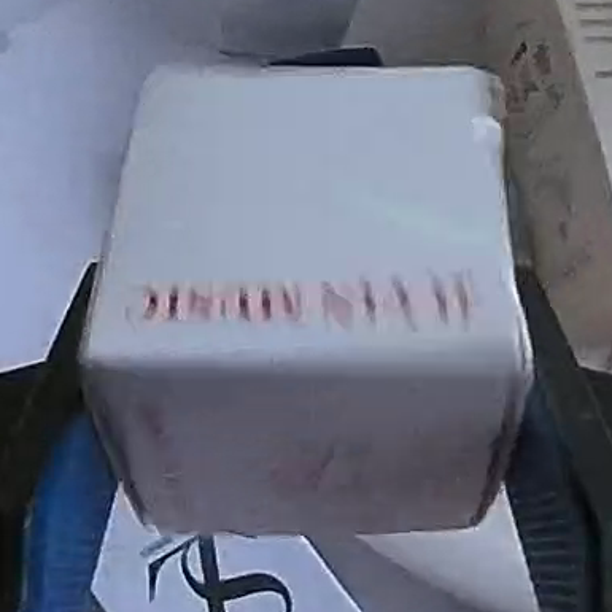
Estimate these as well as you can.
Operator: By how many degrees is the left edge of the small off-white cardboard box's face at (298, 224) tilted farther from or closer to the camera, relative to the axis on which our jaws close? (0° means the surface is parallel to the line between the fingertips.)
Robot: Farther from the camera by 6 degrees.
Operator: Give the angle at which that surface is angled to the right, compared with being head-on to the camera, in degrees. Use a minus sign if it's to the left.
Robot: -6
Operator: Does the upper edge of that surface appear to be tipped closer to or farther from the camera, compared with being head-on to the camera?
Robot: Farther from the camera.
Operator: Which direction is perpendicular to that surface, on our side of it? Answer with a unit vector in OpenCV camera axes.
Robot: (-0.08, -0.52, -0.85)
